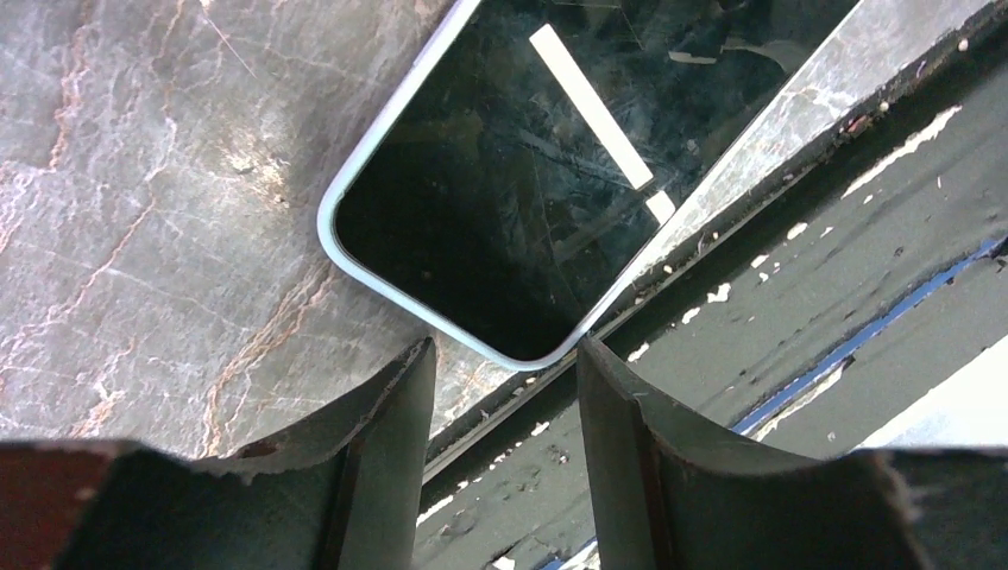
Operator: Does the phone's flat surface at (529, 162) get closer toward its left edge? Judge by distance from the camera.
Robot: yes
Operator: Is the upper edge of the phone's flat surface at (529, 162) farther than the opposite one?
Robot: no
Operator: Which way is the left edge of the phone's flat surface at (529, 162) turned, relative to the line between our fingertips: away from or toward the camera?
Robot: toward
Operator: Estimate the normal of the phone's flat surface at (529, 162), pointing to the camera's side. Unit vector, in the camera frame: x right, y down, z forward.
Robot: [0.23, 0.38, -0.90]
